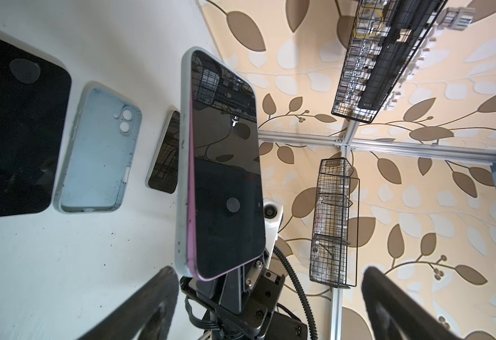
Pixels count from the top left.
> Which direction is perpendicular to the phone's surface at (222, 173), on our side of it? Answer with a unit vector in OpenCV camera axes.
[0.74, -0.17, -0.65]
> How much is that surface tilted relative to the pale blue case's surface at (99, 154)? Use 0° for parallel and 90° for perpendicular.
26 degrees
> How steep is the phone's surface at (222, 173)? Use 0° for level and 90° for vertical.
27 degrees
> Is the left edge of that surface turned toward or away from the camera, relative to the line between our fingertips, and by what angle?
toward by 54 degrees
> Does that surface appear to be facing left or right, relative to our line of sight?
right
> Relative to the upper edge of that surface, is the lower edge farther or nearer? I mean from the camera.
nearer
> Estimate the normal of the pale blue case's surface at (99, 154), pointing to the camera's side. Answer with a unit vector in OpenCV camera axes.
[0.92, 0.12, -0.37]
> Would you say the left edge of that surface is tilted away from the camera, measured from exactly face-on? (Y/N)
N
